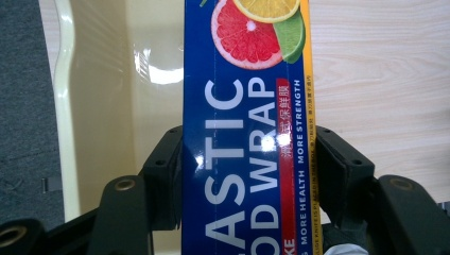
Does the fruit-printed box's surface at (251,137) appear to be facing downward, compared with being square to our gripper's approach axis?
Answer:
no
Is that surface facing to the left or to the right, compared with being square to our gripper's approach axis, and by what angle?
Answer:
2 degrees to the right
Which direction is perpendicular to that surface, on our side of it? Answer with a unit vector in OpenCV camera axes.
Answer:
[0.03, -0.12, -0.99]
